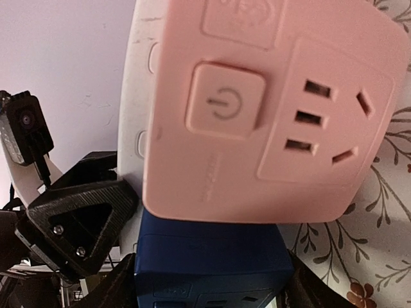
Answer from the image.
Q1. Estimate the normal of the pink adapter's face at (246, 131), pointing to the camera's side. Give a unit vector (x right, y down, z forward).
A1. [0.07, 0.40, -0.91]

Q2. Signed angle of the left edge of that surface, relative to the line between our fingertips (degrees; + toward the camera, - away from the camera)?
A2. 4

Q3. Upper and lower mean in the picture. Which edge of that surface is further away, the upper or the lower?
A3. lower

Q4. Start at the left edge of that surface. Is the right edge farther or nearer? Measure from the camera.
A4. farther

